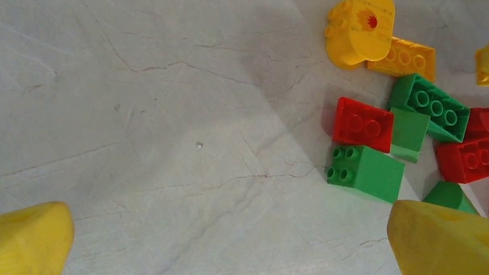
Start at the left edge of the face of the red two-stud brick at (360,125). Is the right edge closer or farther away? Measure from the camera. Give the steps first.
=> Normal (right, down, forward): [0.33, -0.05, -0.94]
Result: farther away
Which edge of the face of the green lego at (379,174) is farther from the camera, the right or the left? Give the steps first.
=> Normal (right, down, forward): [0.32, -0.04, -0.95]
Result: right
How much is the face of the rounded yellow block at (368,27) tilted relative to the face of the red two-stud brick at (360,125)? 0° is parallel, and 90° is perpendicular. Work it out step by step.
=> Normal (right, down, forward): [0.31, -0.04, -0.95]
Other normal: [0.33, -0.05, -0.94]
Result: 1°
